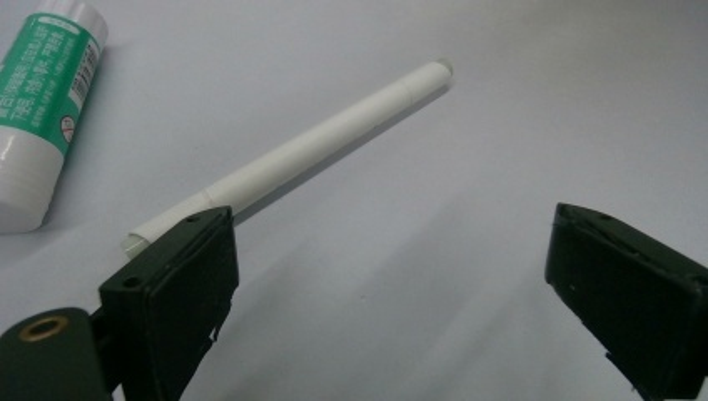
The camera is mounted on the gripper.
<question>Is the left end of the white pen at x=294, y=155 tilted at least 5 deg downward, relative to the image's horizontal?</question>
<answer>yes</answer>
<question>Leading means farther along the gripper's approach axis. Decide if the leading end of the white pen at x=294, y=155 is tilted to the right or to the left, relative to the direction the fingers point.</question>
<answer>right</answer>
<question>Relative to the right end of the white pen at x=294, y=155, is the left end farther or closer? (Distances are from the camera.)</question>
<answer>closer</answer>
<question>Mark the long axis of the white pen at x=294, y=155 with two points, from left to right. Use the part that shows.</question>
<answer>x=122, y=248 and x=453, y=69</answer>
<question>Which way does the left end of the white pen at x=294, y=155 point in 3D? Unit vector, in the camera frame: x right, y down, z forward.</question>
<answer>(-0.78, 0.50, -0.37)</answer>
